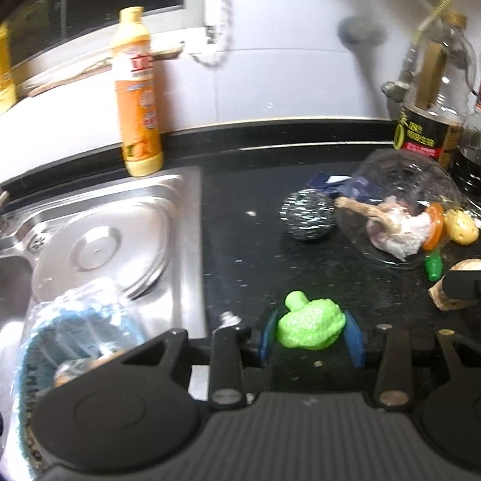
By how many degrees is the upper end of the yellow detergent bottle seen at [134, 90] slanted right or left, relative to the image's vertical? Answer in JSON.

{"direction": "left", "degrees": 5}

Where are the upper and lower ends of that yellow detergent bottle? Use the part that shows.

[133, 6] and [146, 175]

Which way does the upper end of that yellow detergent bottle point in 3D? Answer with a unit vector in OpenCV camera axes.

(-0.09, -0.81, -0.58)

